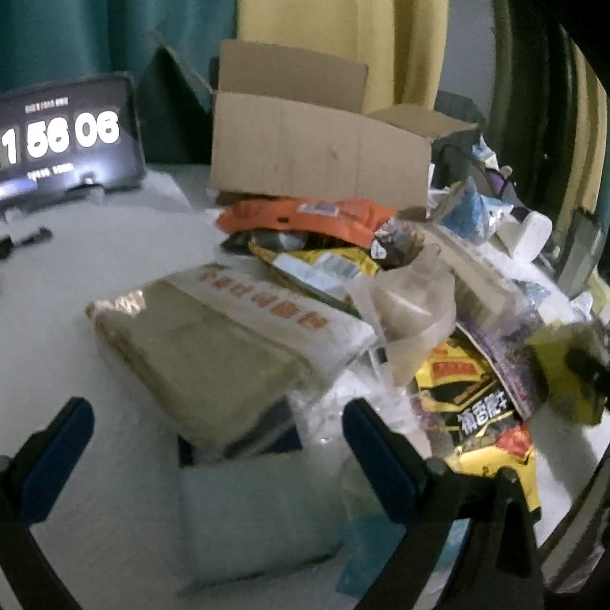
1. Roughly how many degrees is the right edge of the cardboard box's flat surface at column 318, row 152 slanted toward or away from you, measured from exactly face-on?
21° away
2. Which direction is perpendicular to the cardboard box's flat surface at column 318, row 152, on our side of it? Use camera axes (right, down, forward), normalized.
x=0.29, y=0.34, z=-0.89
